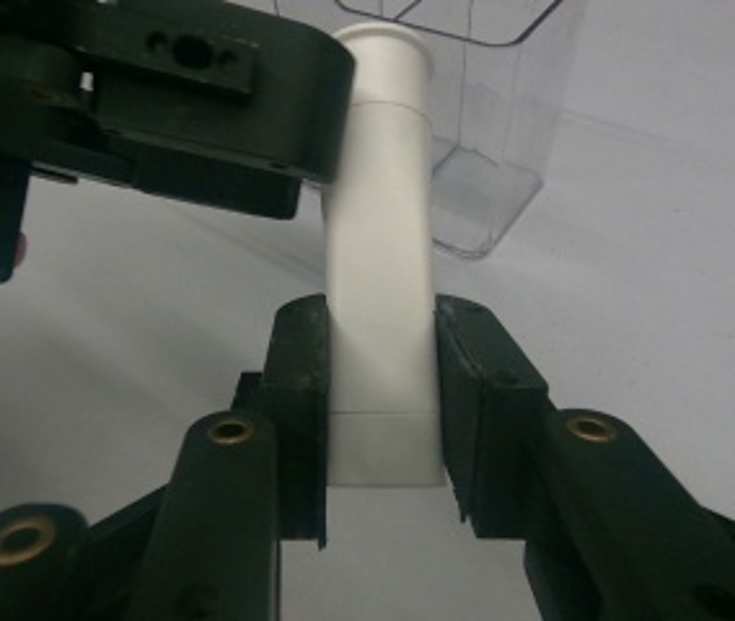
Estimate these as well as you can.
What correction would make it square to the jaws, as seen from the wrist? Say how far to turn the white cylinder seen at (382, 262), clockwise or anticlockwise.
Turn it anticlockwise by 2 degrees.
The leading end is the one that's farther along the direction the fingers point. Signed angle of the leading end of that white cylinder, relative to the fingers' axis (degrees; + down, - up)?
-62
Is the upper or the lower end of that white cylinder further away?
Upper.
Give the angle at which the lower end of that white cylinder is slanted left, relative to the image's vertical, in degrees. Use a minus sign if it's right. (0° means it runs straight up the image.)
1
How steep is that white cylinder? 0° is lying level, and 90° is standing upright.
26 degrees.
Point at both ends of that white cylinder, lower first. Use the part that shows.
(378, 486) and (385, 23)
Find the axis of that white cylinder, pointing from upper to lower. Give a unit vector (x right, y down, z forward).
(-0.02, 0.98, -0.18)
